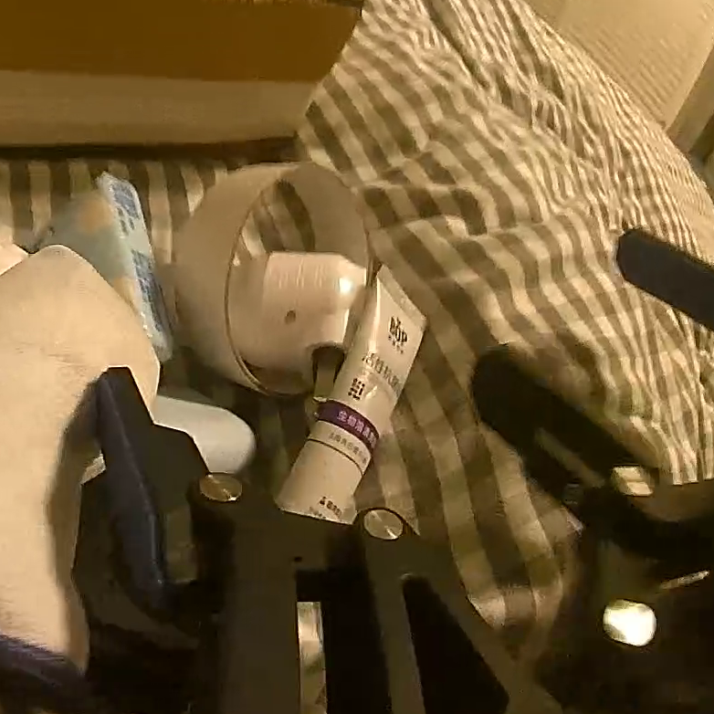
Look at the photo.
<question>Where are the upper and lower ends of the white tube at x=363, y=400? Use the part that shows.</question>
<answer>x=407, y=274 and x=306, y=520</answer>
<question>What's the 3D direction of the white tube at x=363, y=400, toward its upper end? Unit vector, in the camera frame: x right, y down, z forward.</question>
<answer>x=0.33, y=-0.83, z=0.45</answer>
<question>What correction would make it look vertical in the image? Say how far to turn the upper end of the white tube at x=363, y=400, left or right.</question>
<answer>Turn it 22° left</answer>
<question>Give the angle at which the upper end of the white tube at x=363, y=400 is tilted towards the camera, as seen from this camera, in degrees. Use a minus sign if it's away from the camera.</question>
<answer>-24</answer>
